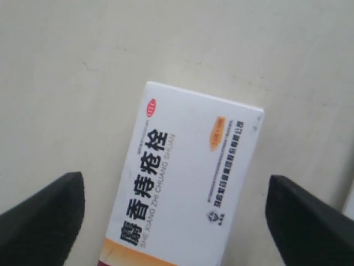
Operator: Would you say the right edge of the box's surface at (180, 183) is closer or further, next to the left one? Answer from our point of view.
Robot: closer
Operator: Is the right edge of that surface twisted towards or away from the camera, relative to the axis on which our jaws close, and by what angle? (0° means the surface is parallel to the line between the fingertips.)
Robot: towards by 12 deg
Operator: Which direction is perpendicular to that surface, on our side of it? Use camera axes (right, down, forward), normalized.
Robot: [-0.20, 0.03, -0.98]
